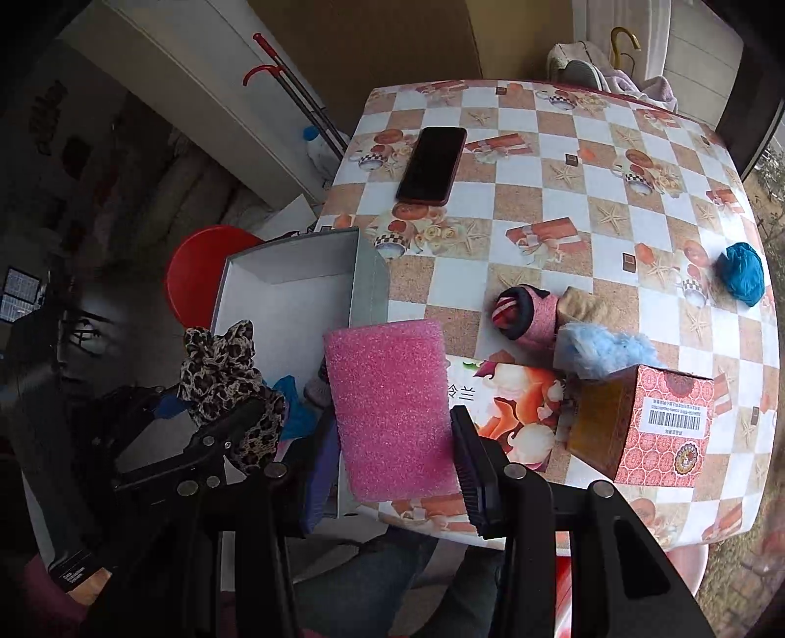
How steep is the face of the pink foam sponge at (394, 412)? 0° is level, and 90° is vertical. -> 20°.
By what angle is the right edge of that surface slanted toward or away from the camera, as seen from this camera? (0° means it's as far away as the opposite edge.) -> Toward by 4°.
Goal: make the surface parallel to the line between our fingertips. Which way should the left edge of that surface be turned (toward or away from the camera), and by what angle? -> Turn it toward the camera by 4°.
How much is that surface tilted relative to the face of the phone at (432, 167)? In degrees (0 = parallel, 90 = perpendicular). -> 20°.
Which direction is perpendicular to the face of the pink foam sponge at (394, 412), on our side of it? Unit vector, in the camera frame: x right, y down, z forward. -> [-0.07, -0.02, -1.00]
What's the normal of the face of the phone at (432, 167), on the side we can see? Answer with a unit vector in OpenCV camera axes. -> [-0.32, -0.25, -0.91]
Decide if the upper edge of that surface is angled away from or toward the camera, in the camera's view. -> Away.
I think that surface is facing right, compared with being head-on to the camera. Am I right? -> No.
